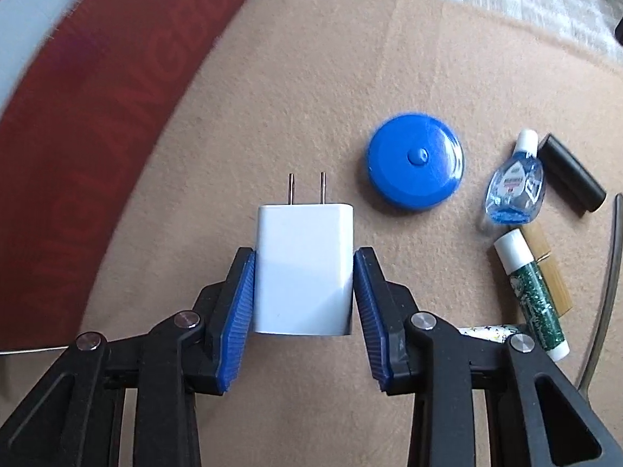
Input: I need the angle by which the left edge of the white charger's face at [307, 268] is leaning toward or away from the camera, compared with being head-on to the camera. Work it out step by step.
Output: Normal (right, down, forward): x=-0.08, y=-0.13, z=-0.99
Result: Away from the camera by 5 degrees
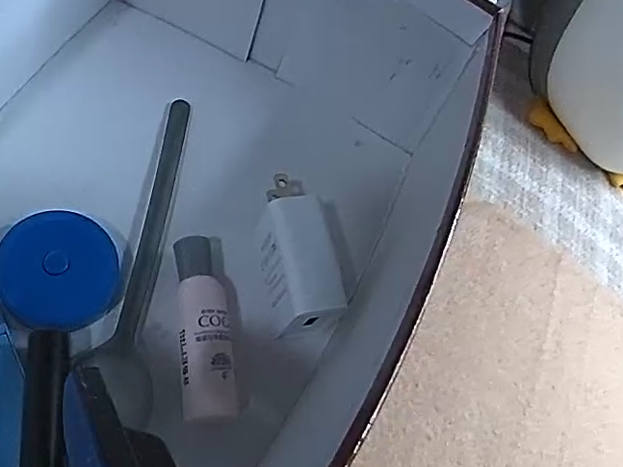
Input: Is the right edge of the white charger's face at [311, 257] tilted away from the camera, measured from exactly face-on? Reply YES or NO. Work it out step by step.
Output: Normal (right, down, forward): x=0.26, y=-0.46, z=-0.85
Result: YES
